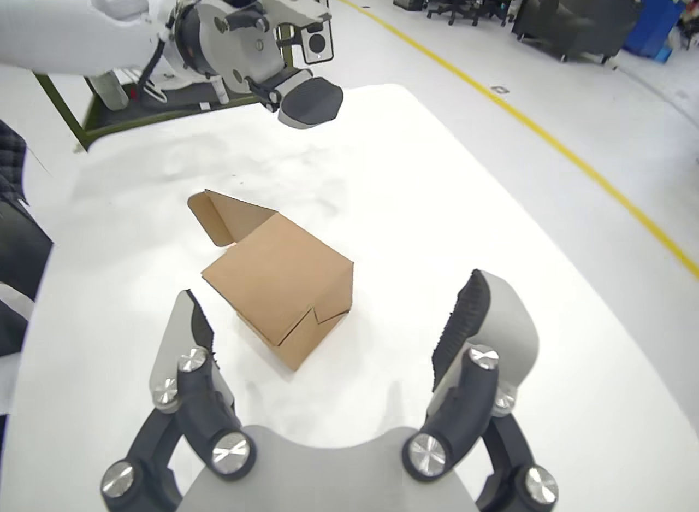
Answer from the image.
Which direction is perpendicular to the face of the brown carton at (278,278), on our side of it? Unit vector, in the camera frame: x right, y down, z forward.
(0.02, -0.53, -0.84)
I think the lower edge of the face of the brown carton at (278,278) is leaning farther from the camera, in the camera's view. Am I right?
No
